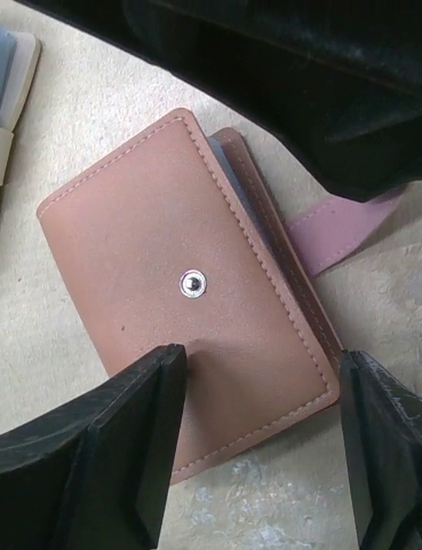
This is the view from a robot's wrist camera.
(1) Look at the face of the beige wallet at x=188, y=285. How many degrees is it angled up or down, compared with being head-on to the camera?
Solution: up by 1 deg
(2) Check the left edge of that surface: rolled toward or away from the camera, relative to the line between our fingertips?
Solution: away
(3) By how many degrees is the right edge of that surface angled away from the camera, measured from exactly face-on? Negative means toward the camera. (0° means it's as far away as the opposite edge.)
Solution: -25
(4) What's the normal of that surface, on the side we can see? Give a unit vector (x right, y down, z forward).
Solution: [-0.38, -0.03, -0.92]
